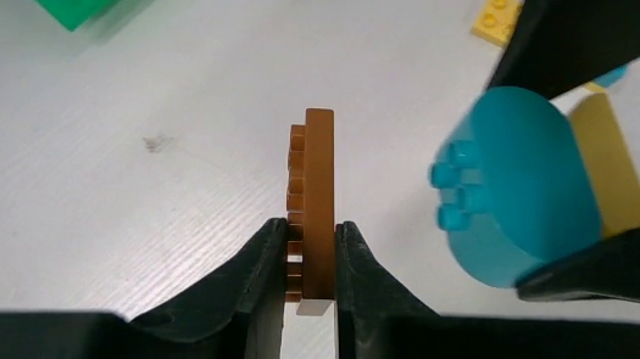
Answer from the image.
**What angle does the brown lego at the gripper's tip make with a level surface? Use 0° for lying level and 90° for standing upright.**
14 degrees.

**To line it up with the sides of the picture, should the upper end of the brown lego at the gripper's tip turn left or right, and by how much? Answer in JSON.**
{"turn": "right", "degrees": 1}

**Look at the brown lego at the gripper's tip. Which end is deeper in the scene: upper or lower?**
Upper.

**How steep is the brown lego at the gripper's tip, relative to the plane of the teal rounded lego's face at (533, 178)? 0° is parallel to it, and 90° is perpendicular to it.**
1 degree.

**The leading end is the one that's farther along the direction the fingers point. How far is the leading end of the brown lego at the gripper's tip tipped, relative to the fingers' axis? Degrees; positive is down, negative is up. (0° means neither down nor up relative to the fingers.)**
-14

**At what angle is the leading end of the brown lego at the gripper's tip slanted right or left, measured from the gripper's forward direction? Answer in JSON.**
{"direction": "left", "degrees": 2}

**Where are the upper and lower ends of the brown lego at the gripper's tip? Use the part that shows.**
(310, 109) and (313, 301)

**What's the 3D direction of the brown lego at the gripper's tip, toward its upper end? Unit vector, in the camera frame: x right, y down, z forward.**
x=-0.02, y=-0.90, z=0.43

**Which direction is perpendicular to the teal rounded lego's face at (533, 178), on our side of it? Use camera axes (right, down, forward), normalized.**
x=0.13, y=-0.42, z=-0.90

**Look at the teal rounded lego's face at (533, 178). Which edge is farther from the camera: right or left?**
Right.

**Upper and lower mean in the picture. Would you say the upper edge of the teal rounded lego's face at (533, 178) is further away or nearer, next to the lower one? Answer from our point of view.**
Further away.

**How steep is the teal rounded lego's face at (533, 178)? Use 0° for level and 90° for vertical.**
18 degrees.

